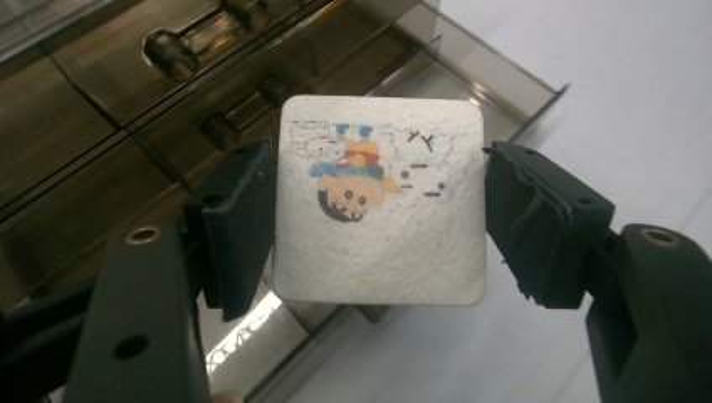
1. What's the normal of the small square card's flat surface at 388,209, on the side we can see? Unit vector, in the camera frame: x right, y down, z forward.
(0.01, -0.18, -0.98)
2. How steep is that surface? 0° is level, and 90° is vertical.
14 degrees.
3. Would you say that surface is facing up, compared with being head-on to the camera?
Yes.
